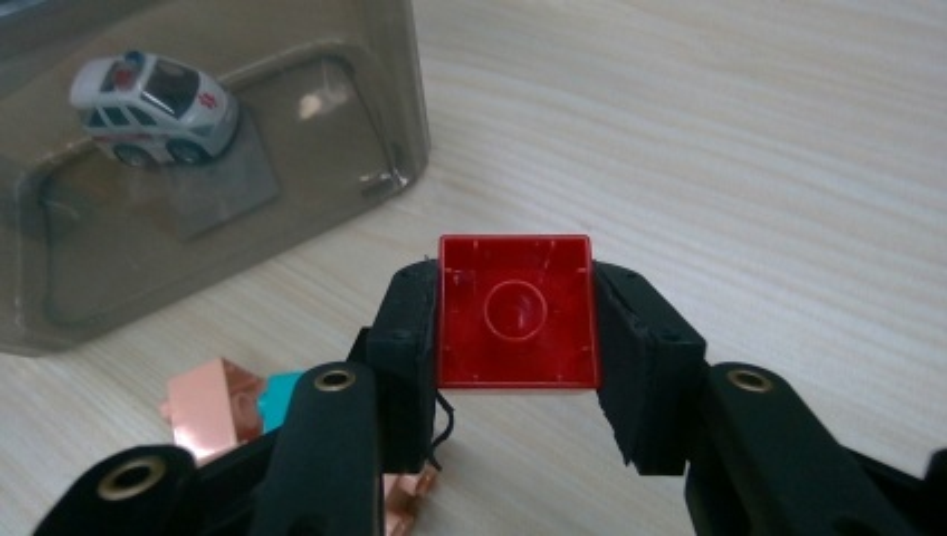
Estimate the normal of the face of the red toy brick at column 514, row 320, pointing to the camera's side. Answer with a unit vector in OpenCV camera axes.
[-0.05, -0.38, -0.92]
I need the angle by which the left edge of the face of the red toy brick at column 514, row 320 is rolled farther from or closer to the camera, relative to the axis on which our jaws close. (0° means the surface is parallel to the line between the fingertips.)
Farther by 3 degrees
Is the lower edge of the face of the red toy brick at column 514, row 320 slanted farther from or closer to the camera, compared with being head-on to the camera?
Closer
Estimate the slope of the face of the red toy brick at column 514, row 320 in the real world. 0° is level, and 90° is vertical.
5 degrees
